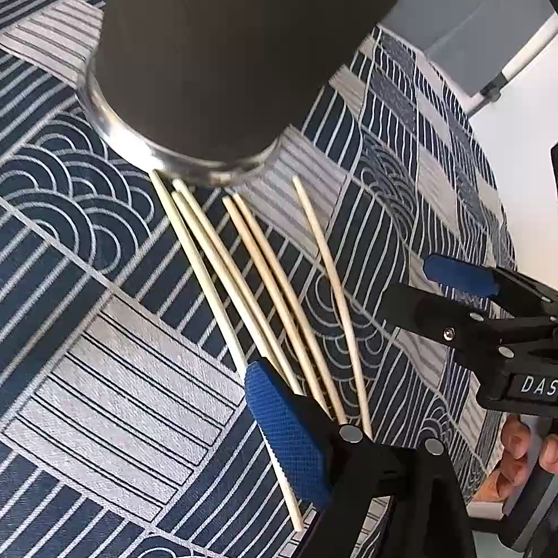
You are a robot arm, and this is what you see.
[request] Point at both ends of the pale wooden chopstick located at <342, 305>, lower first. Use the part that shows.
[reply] <368, 440> and <294, 176>
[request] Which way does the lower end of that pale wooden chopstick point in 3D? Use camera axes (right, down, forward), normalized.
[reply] (0.33, 0.94, -0.04)
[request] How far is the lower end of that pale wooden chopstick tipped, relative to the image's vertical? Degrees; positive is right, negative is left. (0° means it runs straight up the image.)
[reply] 16
